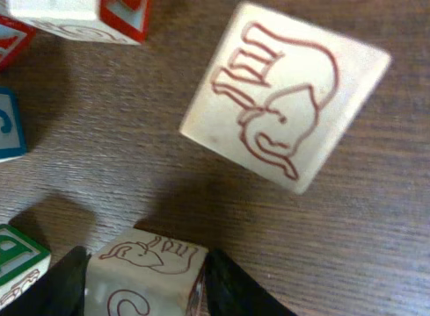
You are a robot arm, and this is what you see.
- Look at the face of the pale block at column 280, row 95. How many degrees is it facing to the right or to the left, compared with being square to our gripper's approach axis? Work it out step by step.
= Normal (right, down, forward): [-0.15, 0.13, -0.98]
Fingers: [-0.21, -0.42, 0.89]
Result: 22° to the left
